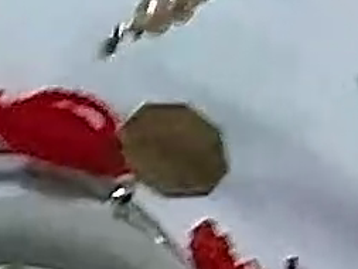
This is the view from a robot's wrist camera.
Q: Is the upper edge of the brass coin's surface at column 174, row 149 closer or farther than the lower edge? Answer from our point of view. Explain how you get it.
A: Normal (right, down, forward): x=0.23, y=-0.59, z=-0.78
Result: Farther.
